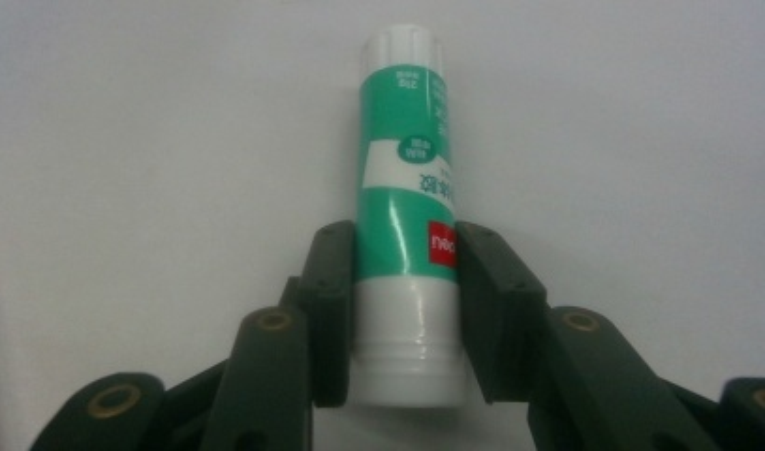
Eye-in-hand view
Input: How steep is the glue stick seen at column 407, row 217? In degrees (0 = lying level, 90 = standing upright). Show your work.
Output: Ends: lower column 408, row 406; upper column 405, row 24
Axis, upper to lower (right, down, forward): (-0.01, 0.96, -0.28)
Up: (0.03, -0.34, -0.94)
Result: 3°
